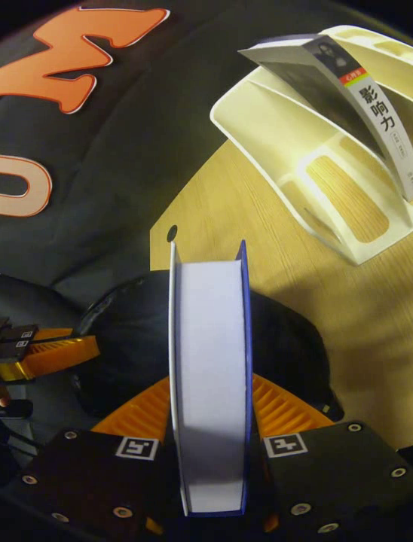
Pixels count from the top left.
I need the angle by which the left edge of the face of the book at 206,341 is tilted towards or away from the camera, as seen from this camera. 1° away
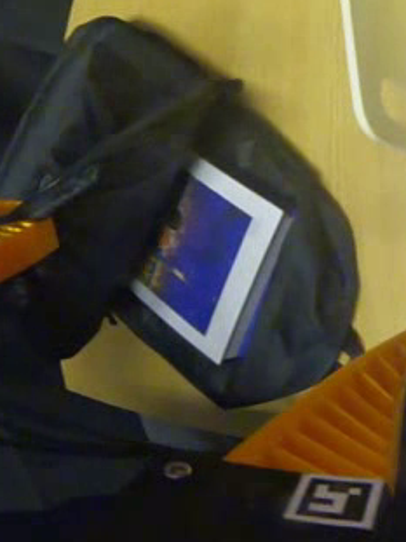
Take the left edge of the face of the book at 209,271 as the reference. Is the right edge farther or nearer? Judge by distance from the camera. nearer
